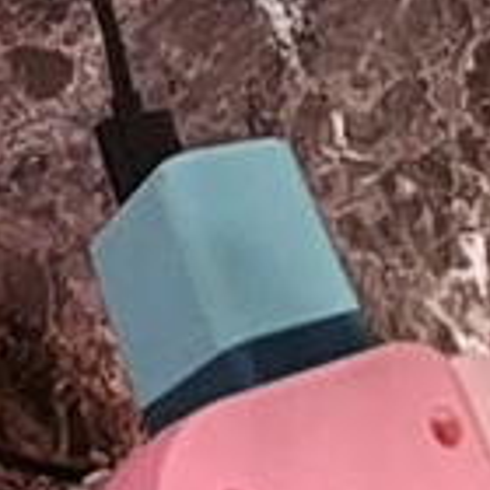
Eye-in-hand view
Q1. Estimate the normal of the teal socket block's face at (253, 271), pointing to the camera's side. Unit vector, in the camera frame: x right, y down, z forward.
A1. [0.44, -0.41, -0.80]

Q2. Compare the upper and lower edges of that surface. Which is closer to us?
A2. Lower.

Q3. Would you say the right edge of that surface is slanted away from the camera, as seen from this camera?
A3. Yes.

